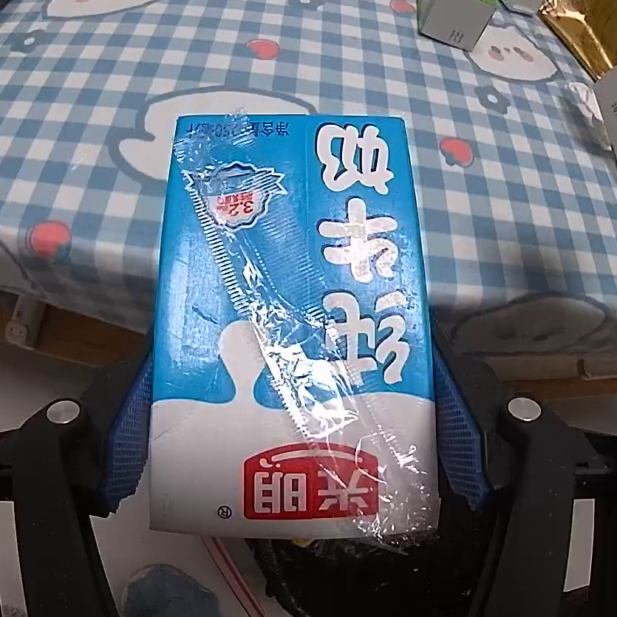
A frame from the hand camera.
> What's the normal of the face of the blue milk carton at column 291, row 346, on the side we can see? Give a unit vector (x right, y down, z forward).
[0.06, -0.22, -0.97]
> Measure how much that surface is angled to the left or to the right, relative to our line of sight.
1° to the right
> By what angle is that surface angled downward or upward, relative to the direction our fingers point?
40° upward
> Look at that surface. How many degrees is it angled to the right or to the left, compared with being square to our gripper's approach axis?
0°
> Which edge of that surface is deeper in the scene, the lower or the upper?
the upper edge
